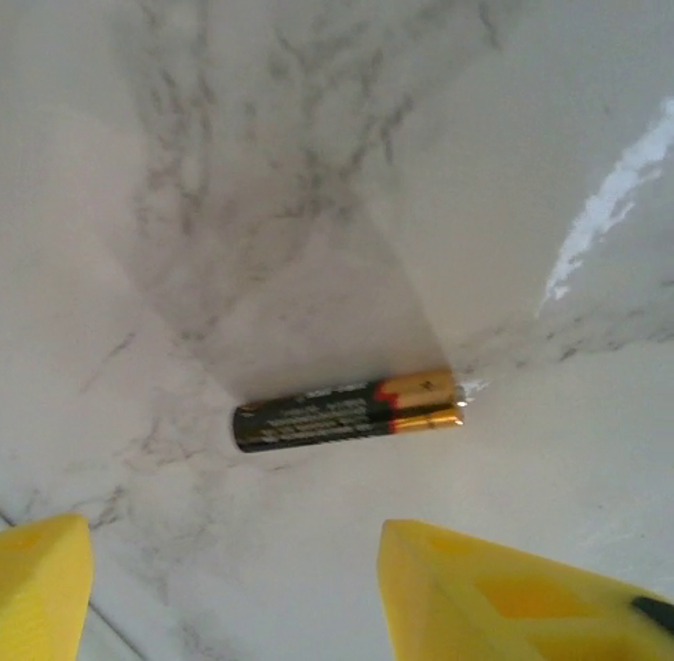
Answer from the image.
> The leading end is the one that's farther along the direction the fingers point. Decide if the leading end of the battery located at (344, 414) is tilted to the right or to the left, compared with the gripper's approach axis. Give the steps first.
Ends: left (232, 429); right (462, 397)
Axis, right to left (right, down, forward): x=-0.96, y=0.19, z=0.20
Fingers: x=-0.16, y=-0.41, z=0.90
Result: to the left
